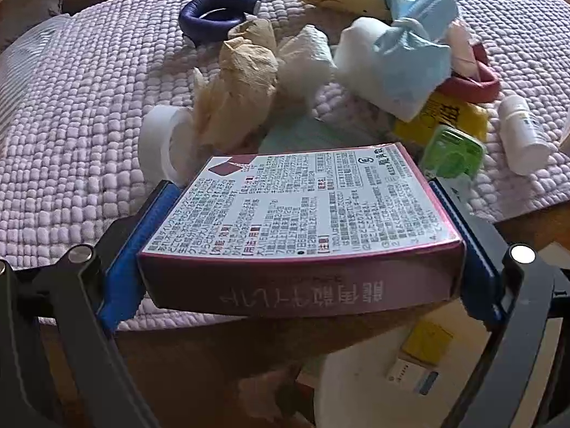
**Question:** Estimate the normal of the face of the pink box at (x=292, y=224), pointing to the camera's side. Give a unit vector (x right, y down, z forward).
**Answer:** (-0.10, -0.84, -0.53)

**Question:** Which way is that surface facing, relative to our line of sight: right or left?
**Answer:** Left.

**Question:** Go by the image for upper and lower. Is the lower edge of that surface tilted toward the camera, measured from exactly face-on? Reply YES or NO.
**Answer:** YES

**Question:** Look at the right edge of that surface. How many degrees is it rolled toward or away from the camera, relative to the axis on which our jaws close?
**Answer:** 5° toward the camera.

